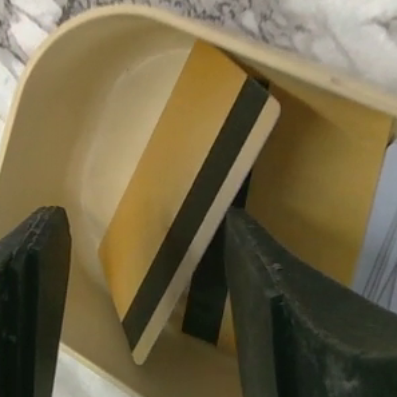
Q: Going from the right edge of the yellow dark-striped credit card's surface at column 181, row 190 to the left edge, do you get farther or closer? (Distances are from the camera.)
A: farther
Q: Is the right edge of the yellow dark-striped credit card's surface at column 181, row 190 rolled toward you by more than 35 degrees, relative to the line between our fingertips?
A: yes
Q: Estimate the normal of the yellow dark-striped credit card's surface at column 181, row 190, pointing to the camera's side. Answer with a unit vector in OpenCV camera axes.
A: (-0.72, -0.09, -0.69)
